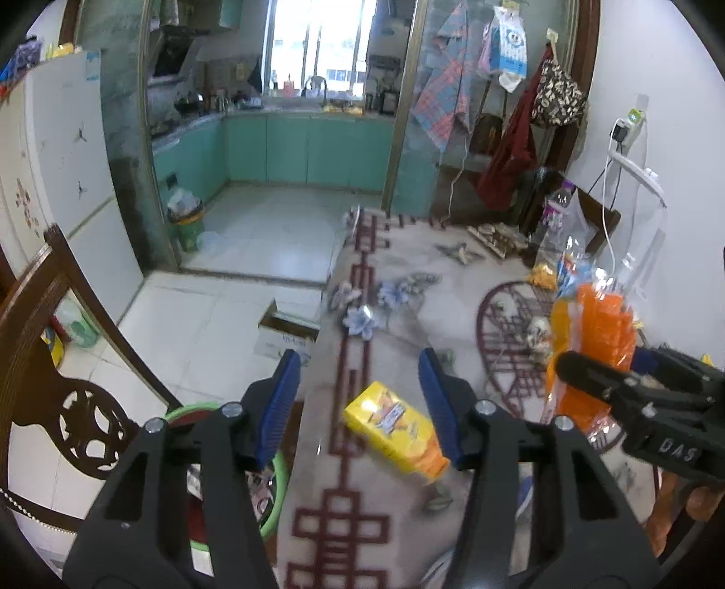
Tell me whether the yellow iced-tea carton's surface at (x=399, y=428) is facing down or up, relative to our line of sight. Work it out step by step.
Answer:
Normal (right, down, forward): (0.14, -0.74, -0.66)
Result: up
